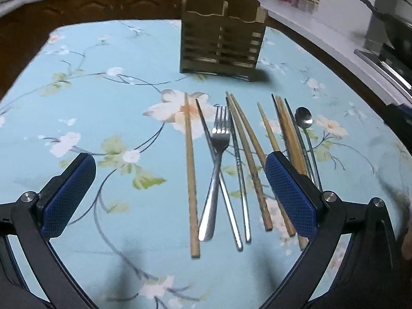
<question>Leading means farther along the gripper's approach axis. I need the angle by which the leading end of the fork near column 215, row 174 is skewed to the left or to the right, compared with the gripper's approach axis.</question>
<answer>To the right by 14°.</answer>
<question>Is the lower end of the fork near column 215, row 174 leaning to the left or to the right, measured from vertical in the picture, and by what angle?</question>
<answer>To the left by 8°.</answer>
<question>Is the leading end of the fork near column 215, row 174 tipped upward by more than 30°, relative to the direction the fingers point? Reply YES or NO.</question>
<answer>NO</answer>
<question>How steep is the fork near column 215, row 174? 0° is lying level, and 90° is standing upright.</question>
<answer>0°.</answer>
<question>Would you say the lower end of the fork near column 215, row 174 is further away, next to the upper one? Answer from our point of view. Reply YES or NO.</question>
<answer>NO</answer>
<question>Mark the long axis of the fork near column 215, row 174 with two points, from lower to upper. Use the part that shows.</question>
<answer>column 204, row 241 and column 223, row 106</answer>
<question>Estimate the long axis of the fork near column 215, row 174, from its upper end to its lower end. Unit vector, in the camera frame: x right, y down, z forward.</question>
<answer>[-0.13, 0.77, -0.62]</answer>
